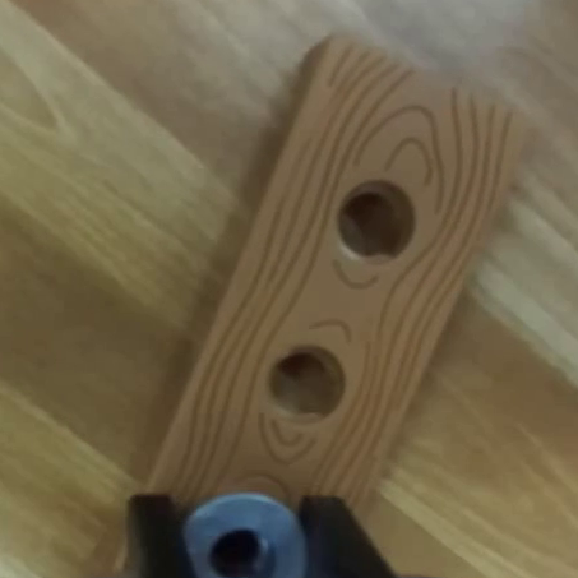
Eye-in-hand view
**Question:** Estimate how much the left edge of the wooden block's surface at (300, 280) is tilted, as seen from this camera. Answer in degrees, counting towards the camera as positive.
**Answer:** 16

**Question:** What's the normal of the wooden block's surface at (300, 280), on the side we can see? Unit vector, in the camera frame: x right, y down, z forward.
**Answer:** x=0.27, y=0.02, z=-0.96

